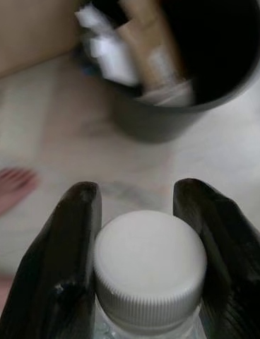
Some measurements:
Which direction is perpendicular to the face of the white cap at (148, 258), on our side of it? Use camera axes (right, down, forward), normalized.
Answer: [-0.02, -0.78, -0.63]
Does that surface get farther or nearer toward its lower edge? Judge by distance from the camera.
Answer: Nearer.
